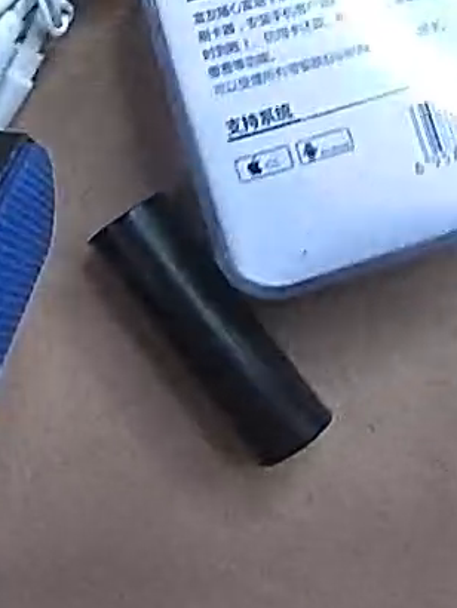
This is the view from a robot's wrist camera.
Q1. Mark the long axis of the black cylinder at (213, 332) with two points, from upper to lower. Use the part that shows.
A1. (126, 210) and (304, 449)

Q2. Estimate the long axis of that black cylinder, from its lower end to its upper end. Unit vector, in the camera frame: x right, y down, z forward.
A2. x=-0.58, y=-0.81, z=-0.08

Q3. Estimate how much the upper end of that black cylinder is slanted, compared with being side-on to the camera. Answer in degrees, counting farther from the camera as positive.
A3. -6

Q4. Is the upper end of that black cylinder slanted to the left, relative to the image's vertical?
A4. yes

